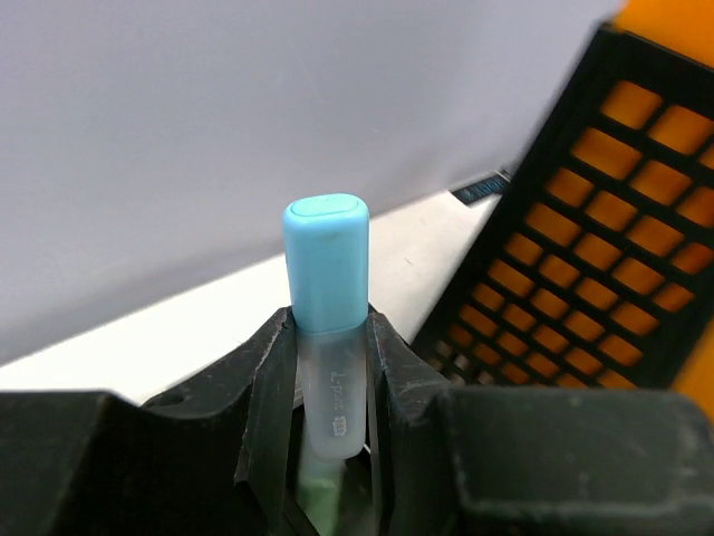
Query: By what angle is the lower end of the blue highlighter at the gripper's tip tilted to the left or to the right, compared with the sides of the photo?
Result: 3° right
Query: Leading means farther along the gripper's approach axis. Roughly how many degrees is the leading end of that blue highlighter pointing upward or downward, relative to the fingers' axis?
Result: 73° up
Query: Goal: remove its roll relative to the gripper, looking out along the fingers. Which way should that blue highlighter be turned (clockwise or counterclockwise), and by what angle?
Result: turn it 1° CW
